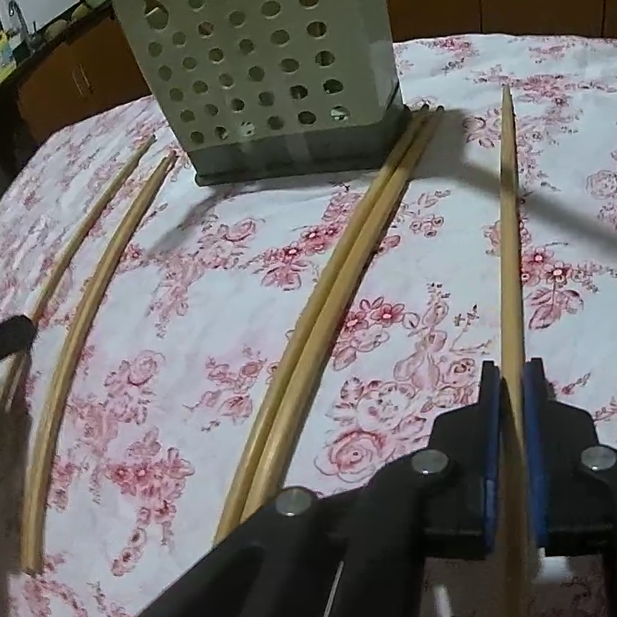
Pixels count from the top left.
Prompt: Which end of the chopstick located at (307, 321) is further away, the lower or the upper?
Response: Upper

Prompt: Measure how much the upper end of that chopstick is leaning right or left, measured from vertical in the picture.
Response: Right by 25°

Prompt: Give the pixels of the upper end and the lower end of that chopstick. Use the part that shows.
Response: (426, 108) and (221, 545)

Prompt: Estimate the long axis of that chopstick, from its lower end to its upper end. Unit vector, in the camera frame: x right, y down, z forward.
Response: [0.42, -0.82, 0.39]

